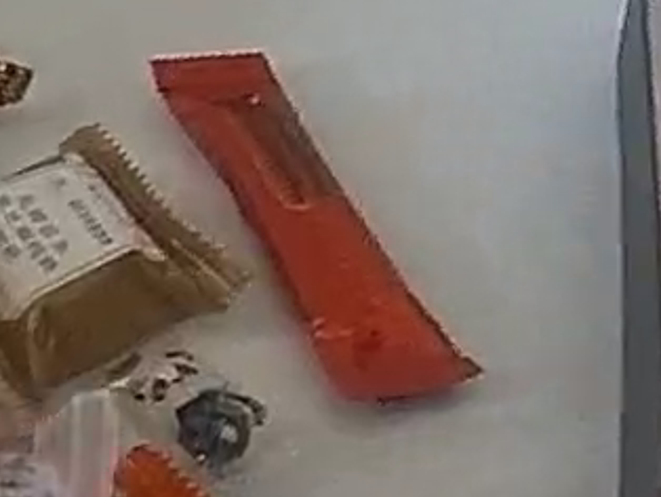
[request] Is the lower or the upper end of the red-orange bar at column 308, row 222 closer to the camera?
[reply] the lower end
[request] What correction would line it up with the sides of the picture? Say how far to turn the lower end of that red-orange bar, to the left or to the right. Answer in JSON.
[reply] {"turn": "left", "degrees": 32}
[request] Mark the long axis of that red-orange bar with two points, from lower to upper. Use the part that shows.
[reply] column 422, row 409 and column 188, row 37
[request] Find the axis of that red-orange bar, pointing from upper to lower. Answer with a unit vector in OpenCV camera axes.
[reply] (0.41, 0.64, -0.66)
